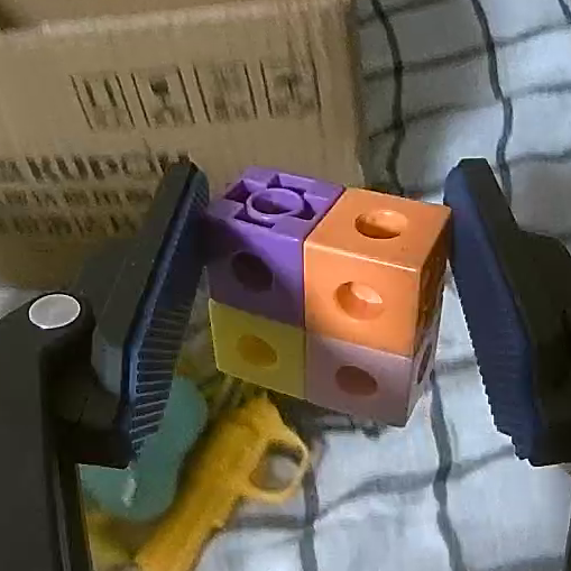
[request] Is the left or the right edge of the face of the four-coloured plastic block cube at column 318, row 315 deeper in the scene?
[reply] The left edge.
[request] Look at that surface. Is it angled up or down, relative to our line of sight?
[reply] Down.
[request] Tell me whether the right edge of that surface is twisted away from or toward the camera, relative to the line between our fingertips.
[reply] Toward the camera.
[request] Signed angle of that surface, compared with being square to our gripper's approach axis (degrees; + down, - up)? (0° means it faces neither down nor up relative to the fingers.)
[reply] 4
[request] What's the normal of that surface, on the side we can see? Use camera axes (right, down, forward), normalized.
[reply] x=-0.40, y=0.63, z=-0.67
